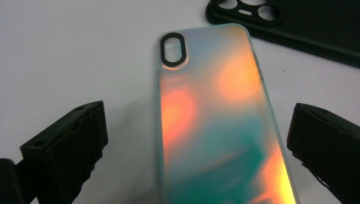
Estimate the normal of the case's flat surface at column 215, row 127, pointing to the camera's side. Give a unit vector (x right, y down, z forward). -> [-0.08, -0.39, -0.92]
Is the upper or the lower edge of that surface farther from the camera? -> Upper.
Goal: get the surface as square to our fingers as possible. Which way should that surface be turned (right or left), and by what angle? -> Turn it right by 6°.
